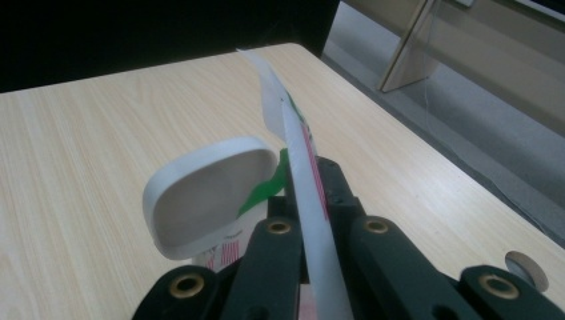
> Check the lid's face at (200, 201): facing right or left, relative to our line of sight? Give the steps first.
Normal (right, down, forward): [0.64, 0.63, -0.44]
Result: right
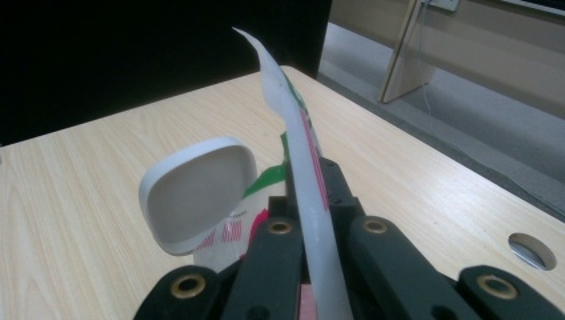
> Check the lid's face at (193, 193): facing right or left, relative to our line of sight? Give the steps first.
Normal (right, down, forward): [0.68, 0.51, -0.52]
Result: right
